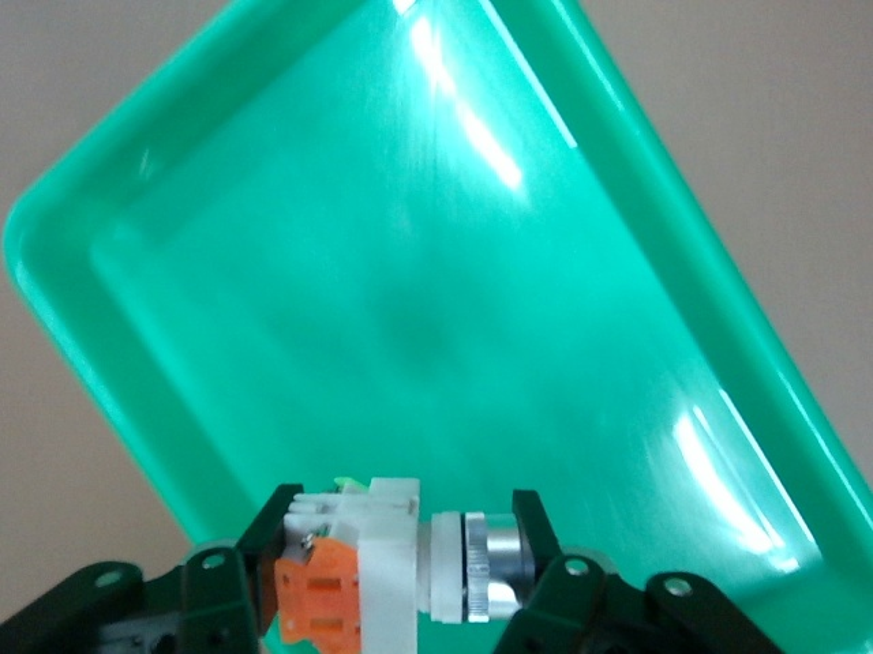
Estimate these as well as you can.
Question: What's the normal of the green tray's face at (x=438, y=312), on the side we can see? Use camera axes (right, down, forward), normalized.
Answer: x=-0.18, y=0.18, z=-0.97

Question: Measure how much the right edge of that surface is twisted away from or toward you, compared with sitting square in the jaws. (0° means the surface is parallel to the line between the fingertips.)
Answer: toward me by 10°

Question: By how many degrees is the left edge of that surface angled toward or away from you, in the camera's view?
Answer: away from me by 10°

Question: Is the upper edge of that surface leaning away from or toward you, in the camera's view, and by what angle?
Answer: toward me by 9°

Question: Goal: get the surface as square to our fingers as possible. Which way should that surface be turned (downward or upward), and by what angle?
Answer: turn it upward by 6°

